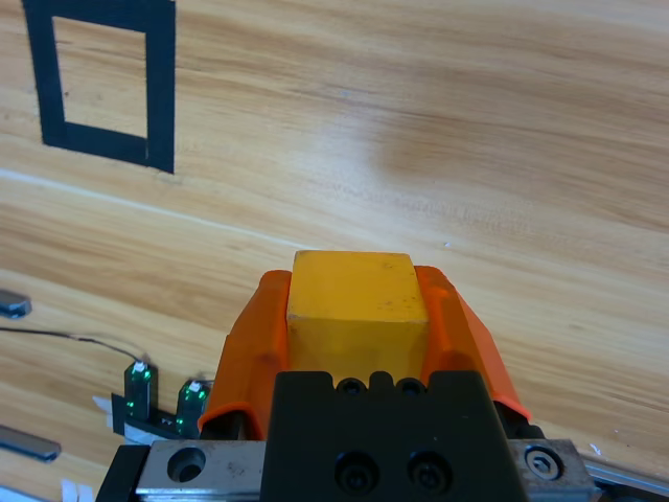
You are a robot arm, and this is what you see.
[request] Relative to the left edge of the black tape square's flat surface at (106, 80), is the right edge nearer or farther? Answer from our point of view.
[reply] nearer
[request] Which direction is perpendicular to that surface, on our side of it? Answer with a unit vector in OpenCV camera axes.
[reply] x=-0.20, y=0.40, z=-0.89
